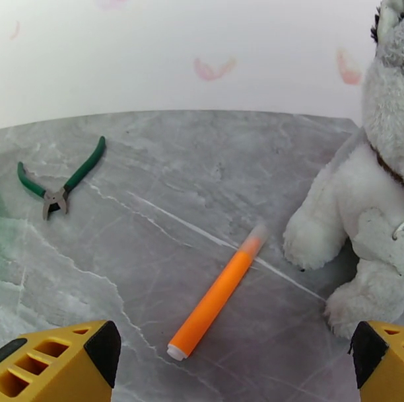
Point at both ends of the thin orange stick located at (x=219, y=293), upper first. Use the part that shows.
(x=265, y=226) and (x=172, y=357)
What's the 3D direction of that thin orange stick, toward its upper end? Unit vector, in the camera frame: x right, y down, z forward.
x=0.56, y=-0.56, z=0.61
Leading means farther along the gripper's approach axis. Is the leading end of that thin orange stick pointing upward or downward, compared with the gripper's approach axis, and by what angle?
13 deg upward.
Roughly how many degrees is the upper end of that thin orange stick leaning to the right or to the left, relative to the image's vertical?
35 deg to the right.
